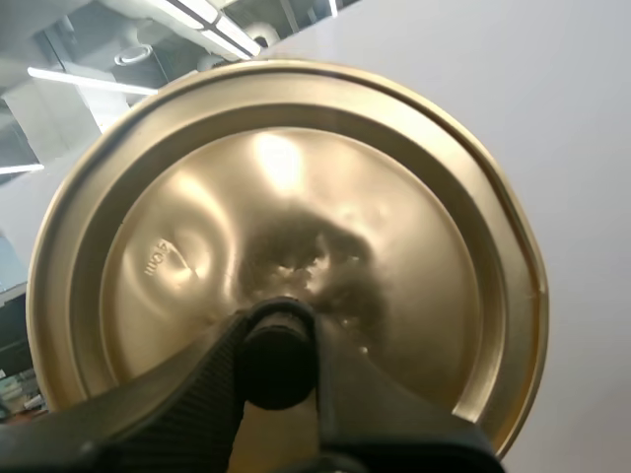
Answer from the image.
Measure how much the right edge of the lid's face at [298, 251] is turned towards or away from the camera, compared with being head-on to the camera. towards the camera by 5 degrees
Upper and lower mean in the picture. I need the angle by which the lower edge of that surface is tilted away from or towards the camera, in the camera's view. away from the camera by 8 degrees
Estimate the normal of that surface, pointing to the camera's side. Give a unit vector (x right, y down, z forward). [-0.03, 0.10, -0.99]
